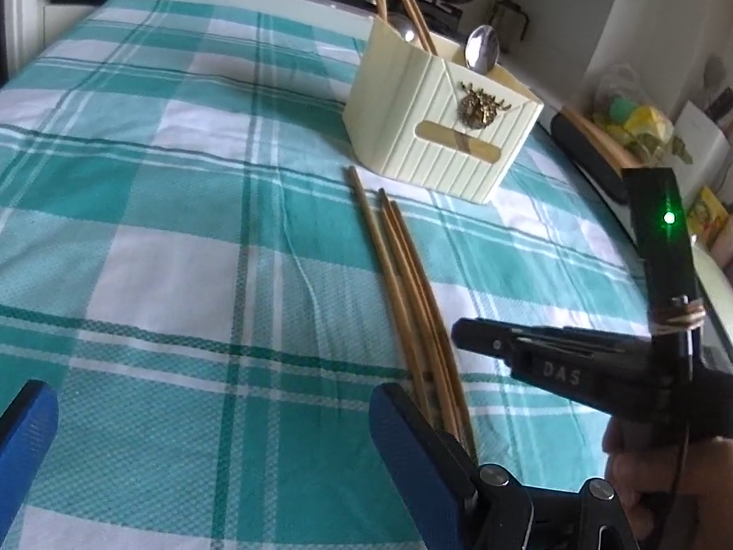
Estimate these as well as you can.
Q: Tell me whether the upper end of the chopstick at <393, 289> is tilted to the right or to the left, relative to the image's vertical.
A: to the left
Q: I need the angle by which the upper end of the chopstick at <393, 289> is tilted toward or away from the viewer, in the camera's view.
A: 40° away from the viewer
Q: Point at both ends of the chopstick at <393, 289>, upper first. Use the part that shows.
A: <349, 166> and <426, 414>
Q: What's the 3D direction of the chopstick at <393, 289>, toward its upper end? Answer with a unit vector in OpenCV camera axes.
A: (-0.22, -0.75, 0.63)
